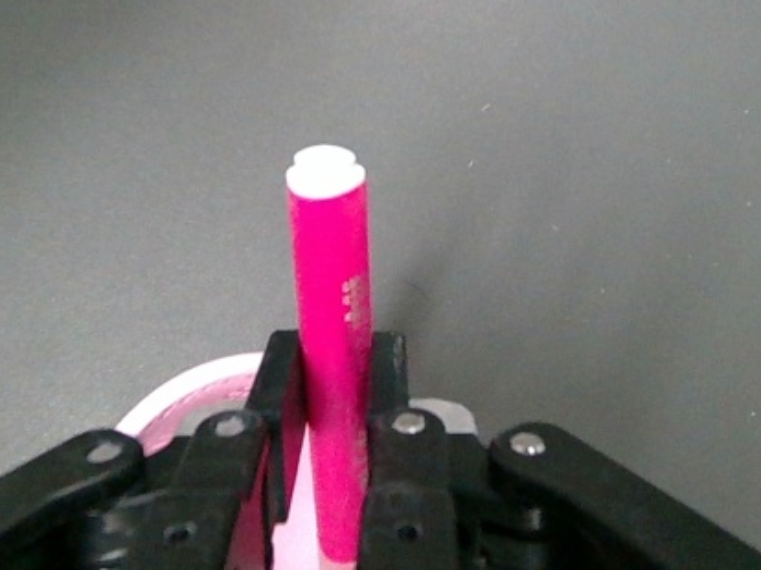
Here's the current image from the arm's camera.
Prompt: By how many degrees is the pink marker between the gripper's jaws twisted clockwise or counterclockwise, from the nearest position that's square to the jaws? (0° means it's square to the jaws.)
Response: 0 degrees

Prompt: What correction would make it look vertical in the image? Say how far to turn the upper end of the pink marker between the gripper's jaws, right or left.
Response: Turn it right by 3 degrees

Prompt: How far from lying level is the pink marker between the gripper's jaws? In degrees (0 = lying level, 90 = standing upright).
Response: 40 degrees

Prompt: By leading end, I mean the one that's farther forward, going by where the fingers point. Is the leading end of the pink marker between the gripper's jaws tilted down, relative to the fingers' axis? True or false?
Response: True

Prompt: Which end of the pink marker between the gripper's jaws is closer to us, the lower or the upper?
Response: Upper

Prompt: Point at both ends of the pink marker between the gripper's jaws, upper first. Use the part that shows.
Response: (x=322, y=145) and (x=344, y=567)

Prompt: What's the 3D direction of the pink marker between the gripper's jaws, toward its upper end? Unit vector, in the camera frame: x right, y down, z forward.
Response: x=-0.02, y=-0.84, z=-0.53

